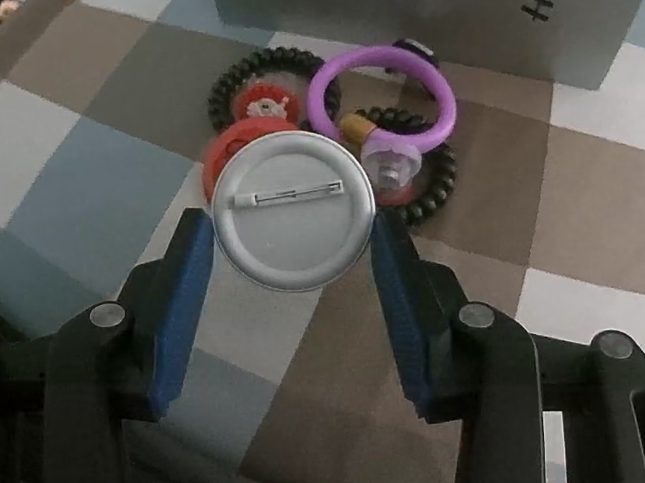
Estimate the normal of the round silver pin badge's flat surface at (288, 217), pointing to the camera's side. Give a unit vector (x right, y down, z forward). (-0.03, 0.04, -1.00)
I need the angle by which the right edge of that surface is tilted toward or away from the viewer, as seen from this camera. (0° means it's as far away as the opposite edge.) Toward by 6 deg
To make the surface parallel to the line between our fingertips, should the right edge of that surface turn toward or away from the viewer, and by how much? Turn it away from the viewer by 5 deg
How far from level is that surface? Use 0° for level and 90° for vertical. 23 deg
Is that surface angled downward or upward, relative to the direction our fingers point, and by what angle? Up by 30 deg
